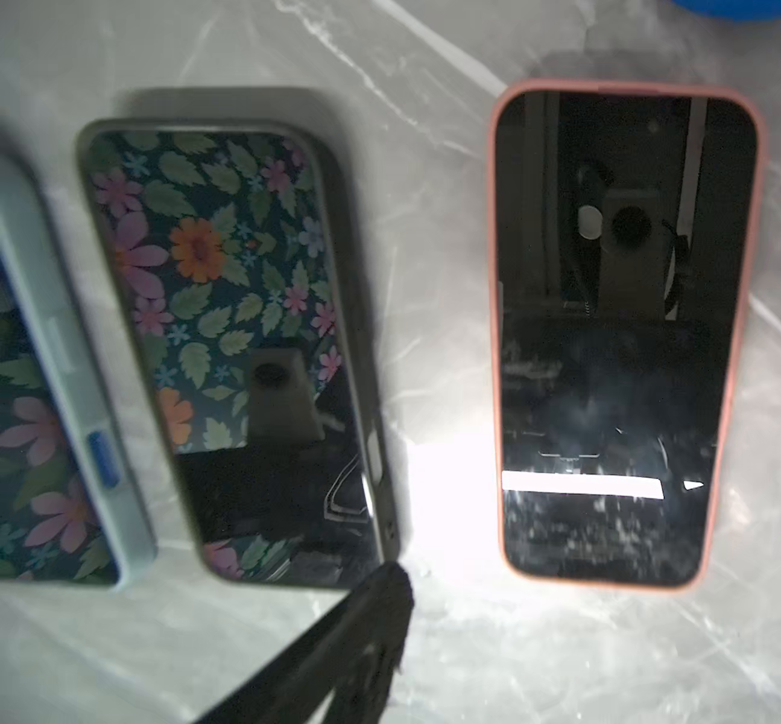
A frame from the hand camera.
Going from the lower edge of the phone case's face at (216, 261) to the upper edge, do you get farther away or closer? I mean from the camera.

closer

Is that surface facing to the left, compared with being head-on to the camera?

yes

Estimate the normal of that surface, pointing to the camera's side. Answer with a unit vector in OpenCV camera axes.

x=-0.47, y=0.31, z=-0.82

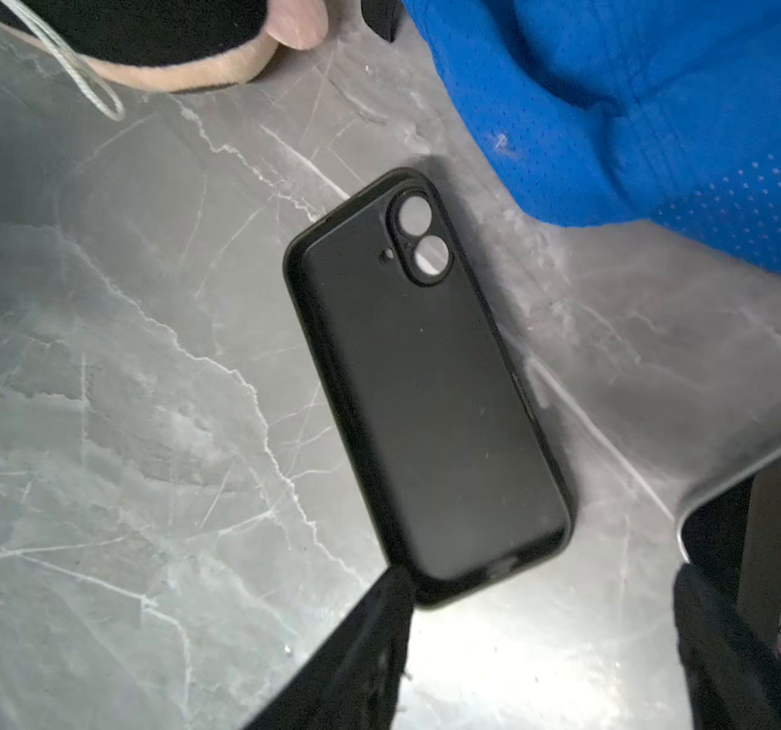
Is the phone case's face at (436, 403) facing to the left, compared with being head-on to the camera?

yes

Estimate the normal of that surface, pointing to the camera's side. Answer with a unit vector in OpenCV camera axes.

x=-0.50, y=-0.04, z=-0.86

